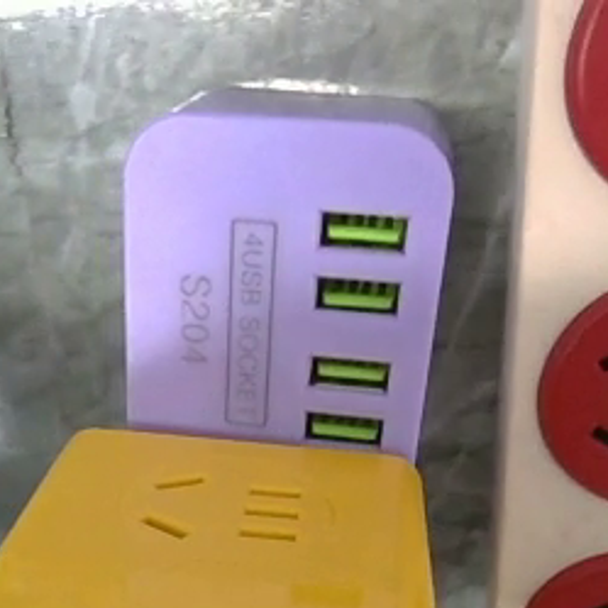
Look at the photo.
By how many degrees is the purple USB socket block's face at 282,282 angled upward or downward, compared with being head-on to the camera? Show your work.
Normal (right, down, forward): (-0.13, 0.23, -0.96)
Result: 12° downward
